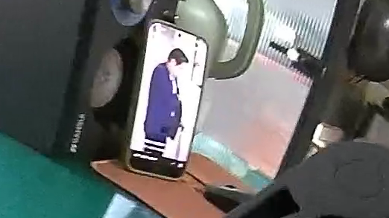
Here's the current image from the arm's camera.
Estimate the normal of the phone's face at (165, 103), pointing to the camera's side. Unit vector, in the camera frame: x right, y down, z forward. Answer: (0.62, 0.23, -0.75)
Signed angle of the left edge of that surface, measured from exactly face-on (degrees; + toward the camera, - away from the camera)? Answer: 37
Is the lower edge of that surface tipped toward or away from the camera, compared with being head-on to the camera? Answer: away from the camera
